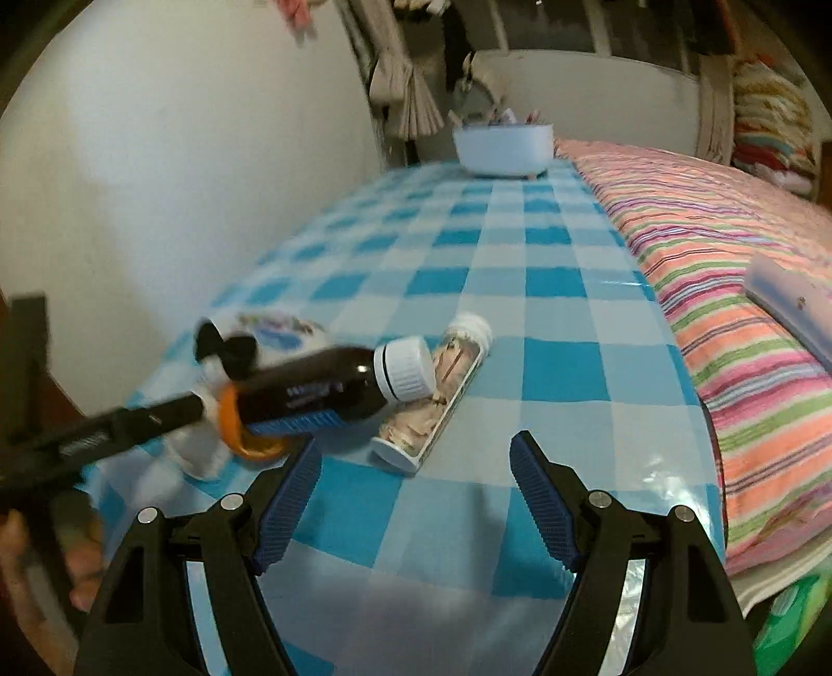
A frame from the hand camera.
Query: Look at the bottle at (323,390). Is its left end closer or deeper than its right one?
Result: deeper
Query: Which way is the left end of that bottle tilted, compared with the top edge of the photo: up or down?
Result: down
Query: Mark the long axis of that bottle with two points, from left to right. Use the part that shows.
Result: (215,418) and (432,361)
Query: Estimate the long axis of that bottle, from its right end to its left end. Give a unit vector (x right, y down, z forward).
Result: x=-0.95, y=0.27, z=0.13
